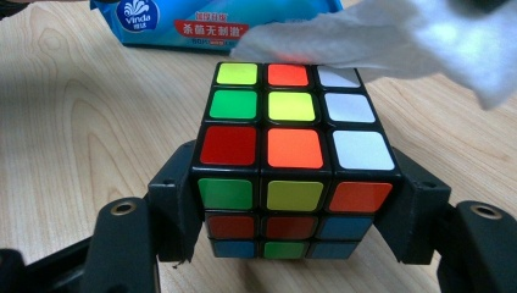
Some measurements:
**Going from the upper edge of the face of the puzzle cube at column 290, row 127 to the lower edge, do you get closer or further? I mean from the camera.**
Closer

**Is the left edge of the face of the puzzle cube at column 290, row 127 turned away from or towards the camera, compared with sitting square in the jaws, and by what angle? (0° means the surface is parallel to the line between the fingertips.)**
1° towards

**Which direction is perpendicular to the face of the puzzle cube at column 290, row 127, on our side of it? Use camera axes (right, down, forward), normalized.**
(0.03, -0.64, -0.77)

